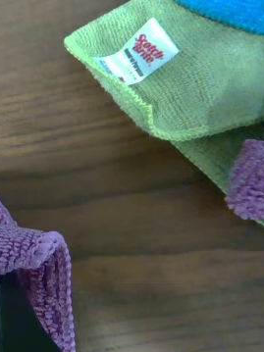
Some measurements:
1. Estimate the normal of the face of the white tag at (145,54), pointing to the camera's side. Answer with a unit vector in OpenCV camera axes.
(-0.39, 0.08, -0.92)
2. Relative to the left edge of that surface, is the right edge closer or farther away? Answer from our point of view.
Closer
